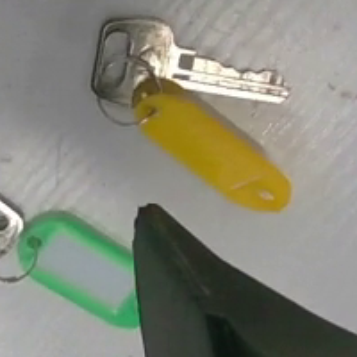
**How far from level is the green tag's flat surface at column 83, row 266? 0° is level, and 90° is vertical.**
0 degrees.

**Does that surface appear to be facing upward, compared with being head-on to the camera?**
No.

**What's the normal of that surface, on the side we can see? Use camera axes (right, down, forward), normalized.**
x=0.12, y=0.38, z=-0.92

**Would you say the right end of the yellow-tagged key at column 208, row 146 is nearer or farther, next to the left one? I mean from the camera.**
Farther.

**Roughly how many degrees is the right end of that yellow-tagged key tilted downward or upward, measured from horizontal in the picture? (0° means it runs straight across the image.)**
Down by 39 degrees.

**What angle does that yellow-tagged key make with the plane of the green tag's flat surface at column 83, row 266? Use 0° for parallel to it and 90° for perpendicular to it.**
2 degrees.

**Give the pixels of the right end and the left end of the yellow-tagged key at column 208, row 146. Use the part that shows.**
column 284, row 207 and column 136, row 88

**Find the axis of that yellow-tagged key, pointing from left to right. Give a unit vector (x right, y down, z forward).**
x=0.75, y=0.59, z=0.30

